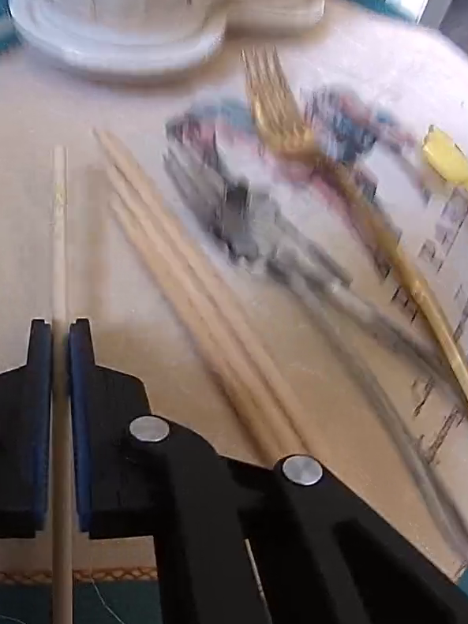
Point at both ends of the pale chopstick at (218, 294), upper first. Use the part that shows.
(100, 129) and (326, 463)
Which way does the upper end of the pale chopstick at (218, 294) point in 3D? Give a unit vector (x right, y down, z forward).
[-0.56, -0.81, 0.19]
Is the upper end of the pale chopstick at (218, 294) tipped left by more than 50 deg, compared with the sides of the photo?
No
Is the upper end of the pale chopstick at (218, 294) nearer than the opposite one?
No
